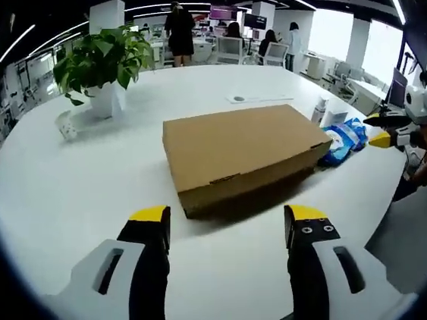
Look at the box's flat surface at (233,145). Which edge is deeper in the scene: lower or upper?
Upper

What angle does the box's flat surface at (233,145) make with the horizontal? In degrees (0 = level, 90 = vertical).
1 degree

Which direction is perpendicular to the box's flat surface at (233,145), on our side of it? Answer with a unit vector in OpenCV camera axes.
x=0.01, y=-0.68, z=-0.73

